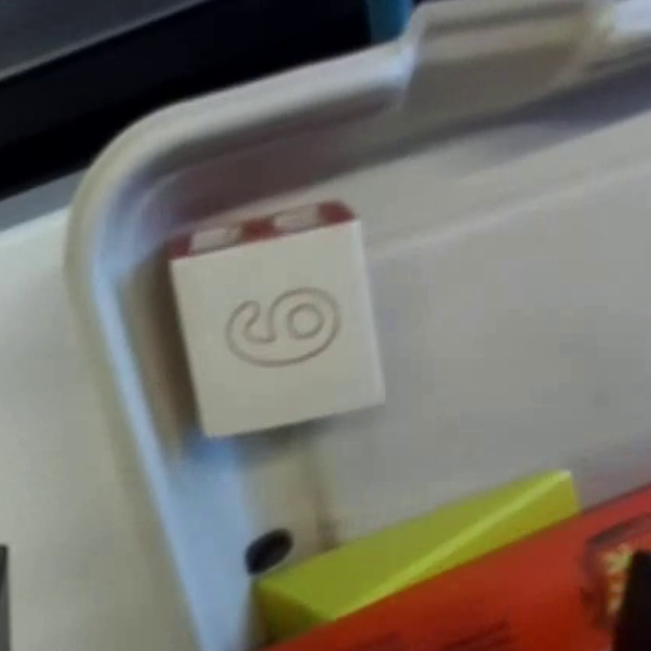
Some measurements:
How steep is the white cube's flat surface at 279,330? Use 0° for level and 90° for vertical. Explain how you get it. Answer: Normal (right, down, forward): [0.19, 0.21, -0.96]
Up: [0.22, 0.25, -0.94]
Result: 3°.
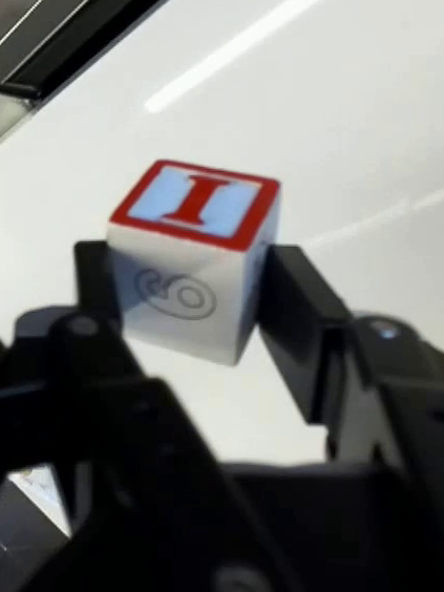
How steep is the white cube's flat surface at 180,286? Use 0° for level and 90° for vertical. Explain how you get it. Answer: Normal (right, down, forward): [-0.30, 0.58, -0.76]
Up: [-0.36, 0.64, -0.68]
Result: 7°.
